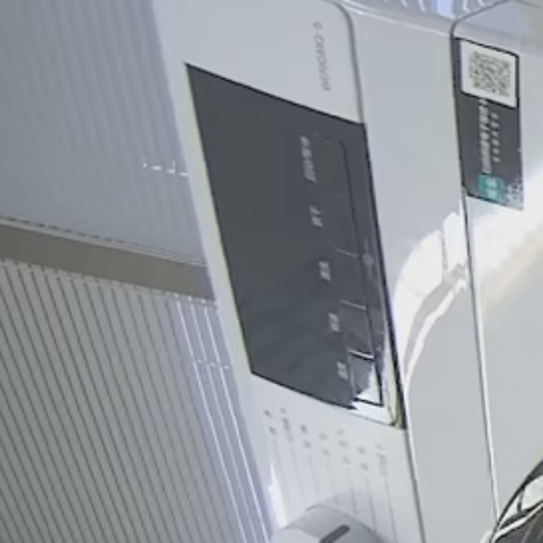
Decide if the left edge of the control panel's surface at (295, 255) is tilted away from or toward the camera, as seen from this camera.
away from the camera

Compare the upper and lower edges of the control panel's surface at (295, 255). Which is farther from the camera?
the lower edge

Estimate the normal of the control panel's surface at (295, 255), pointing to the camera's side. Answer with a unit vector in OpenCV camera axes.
x=-0.67, y=0.41, z=-0.61

